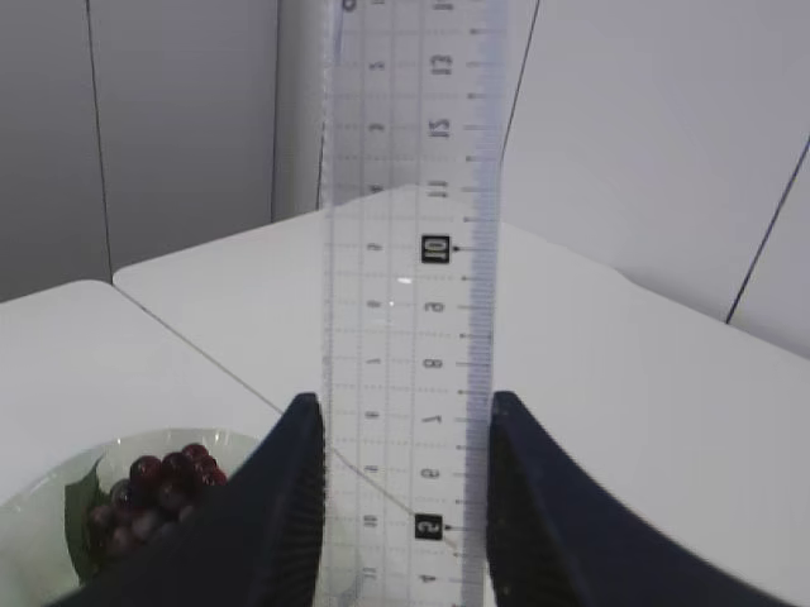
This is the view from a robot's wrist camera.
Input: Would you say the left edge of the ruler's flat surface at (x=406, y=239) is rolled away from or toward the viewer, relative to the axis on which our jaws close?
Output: away
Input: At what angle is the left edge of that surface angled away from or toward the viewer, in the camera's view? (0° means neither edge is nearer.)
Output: 7 degrees away
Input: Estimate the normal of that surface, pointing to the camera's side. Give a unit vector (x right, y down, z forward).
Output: x=-0.13, y=0.15, z=-0.98
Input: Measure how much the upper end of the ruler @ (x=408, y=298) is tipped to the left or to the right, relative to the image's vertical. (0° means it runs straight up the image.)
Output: 0 degrees
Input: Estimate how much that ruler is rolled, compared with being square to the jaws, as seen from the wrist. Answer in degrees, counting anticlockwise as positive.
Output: 0
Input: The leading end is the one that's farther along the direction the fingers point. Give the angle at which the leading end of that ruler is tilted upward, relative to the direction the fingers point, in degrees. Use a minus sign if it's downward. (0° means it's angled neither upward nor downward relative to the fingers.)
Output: 72
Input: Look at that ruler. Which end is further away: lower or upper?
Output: lower
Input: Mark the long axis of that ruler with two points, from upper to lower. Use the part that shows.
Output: (x=408, y=0) and (x=408, y=606)
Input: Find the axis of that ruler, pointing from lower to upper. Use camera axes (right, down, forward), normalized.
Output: x=0.00, y=-0.99, z=-0.15
